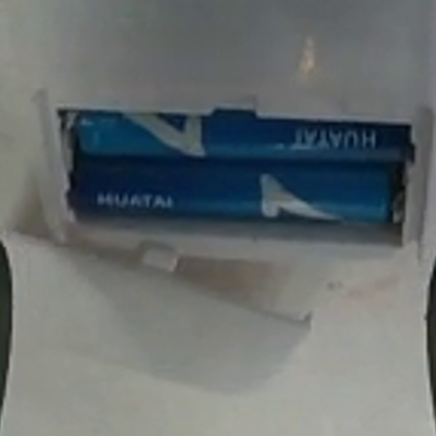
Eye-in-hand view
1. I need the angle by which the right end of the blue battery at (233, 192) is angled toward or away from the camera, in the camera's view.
toward by 7°
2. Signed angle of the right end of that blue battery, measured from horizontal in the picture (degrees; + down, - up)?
2
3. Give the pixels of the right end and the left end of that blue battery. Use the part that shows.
(395, 197) and (71, 187)
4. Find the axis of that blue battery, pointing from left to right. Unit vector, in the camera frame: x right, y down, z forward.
[0.99, 0.03, -0.12]
